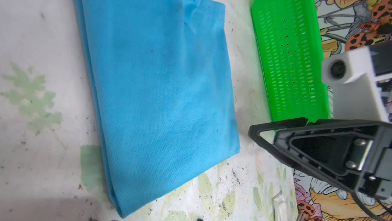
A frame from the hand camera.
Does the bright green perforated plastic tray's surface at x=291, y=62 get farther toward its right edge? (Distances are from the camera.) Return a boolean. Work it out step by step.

Normal (right, down, forward): x=-0.72, y=0.21, z=-0.66
Result: False

